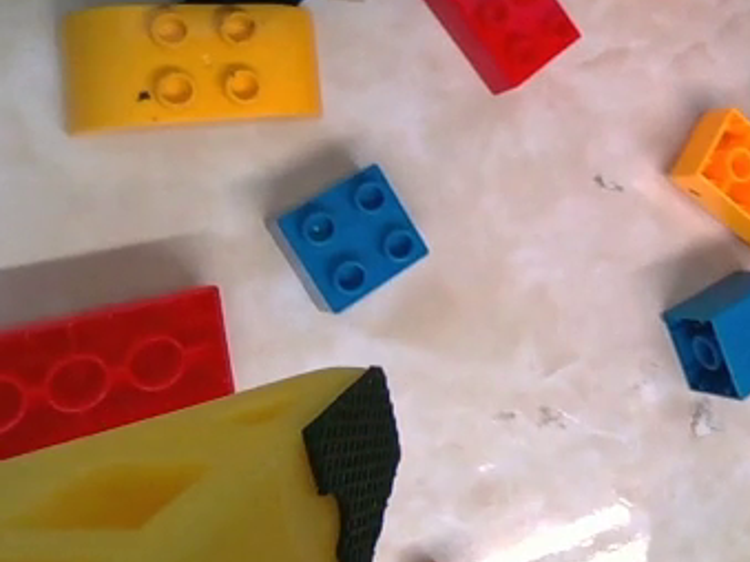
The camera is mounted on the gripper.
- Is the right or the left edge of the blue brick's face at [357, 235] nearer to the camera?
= left
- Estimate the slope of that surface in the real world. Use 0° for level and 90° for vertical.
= 2°
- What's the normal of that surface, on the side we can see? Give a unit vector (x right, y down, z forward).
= x=0.26, y=0.01, z=-0.97
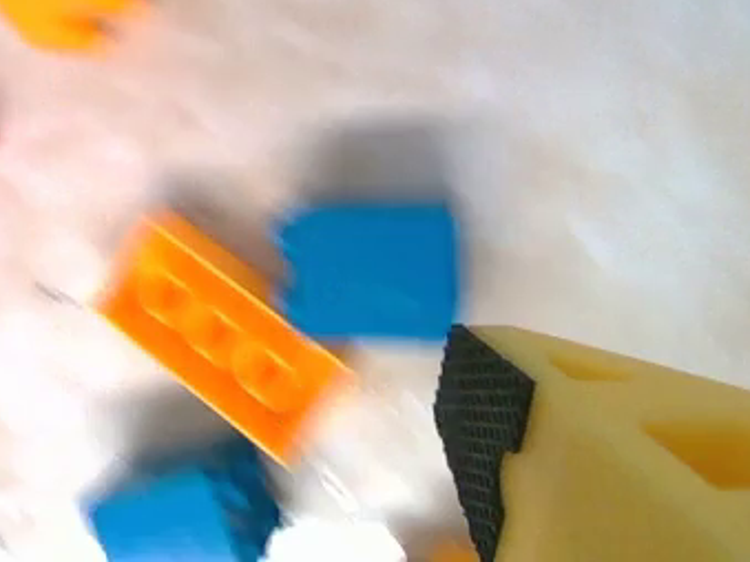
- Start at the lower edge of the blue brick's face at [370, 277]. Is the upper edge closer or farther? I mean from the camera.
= closer
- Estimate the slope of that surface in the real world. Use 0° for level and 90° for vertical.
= 1°
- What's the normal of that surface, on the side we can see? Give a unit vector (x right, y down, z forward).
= x=-0.14, y=0.21, z=-0.97
